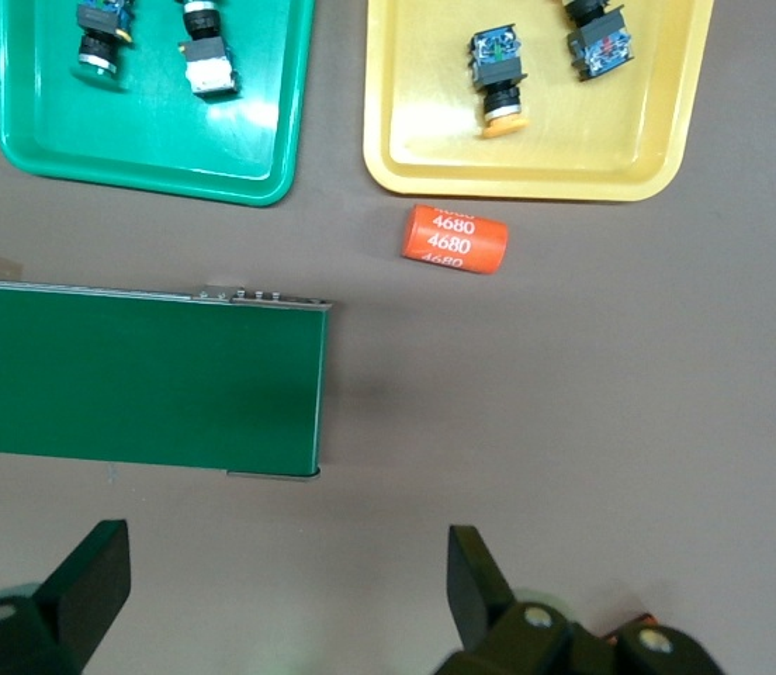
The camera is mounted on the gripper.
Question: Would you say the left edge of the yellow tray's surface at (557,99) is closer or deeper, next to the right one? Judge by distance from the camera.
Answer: Closer

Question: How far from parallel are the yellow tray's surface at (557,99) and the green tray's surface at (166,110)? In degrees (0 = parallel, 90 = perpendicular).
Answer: 1 deg

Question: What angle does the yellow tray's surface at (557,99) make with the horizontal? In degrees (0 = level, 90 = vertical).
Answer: 0 deg

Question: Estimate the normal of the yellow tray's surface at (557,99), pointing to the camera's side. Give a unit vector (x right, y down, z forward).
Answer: (0.09, 0.25, -0.96)

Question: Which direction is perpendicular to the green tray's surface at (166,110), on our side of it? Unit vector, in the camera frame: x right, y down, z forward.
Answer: (0.09, 0.23, -0.97)

